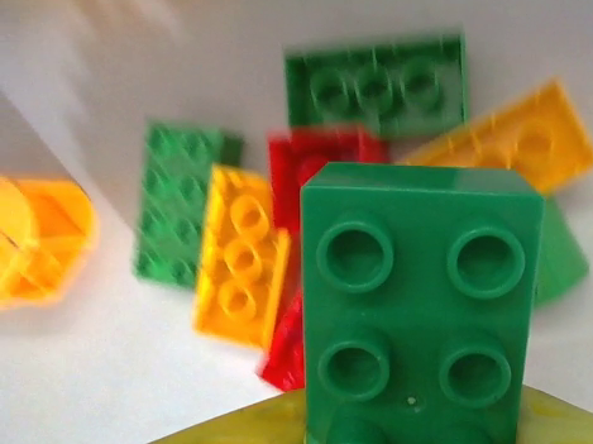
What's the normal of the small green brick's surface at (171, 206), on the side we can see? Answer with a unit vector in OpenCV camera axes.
(-0.38, 0.06, -0.92)
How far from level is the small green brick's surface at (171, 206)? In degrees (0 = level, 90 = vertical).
0 degrees
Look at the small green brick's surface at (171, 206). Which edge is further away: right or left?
Left
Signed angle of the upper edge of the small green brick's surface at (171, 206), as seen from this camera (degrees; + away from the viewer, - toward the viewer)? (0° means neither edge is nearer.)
-2
